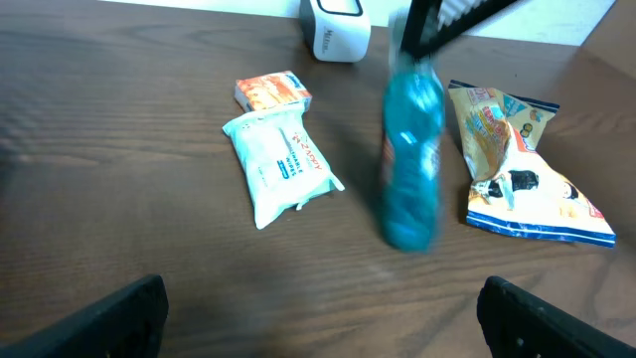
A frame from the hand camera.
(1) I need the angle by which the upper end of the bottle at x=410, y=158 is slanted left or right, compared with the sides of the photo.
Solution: 3 degrees right
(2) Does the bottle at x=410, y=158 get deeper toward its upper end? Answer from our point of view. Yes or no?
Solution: No
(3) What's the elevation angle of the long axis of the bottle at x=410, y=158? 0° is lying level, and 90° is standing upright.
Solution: 65 degrees
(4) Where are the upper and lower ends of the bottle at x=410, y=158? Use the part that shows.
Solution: x=415, y=61 and x=405, y=251
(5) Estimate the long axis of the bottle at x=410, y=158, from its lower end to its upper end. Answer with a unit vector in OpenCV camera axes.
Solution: (-0.09, -0.88, -0.47)
